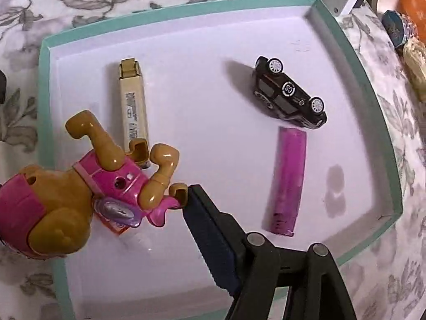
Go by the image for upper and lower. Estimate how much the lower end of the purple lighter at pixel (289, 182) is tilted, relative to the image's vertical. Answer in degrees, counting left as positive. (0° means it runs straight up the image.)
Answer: 7
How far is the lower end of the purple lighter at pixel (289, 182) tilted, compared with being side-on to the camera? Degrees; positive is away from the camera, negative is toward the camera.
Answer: -13
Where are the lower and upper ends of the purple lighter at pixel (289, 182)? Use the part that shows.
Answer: (280, 235) and (293, 128)
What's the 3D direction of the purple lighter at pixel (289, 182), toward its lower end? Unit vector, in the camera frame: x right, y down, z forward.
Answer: (-0.16, 0.95, -0.27)
